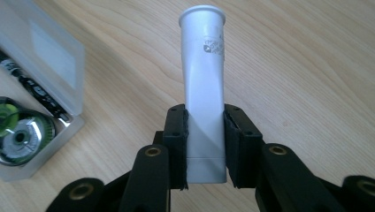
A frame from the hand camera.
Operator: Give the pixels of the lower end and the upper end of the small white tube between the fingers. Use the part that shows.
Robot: (208,183) and (201,5)
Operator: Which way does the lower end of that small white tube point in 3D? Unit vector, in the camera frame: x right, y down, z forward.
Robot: [0.02, 0.99, -0.14]
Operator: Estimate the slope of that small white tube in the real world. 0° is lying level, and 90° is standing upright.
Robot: 8°
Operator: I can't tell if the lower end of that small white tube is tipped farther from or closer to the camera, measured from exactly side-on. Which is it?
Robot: closer
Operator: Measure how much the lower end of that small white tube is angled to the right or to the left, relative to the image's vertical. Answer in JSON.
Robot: {"direction": "right", "degrees": 2}
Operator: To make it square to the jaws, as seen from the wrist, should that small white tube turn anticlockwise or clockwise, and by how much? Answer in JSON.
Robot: {"turn": "clockwise", "degrees": 2}
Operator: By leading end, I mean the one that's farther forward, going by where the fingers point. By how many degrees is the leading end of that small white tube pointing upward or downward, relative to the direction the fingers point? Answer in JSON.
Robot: {"direction": "up", "degrees": 64}
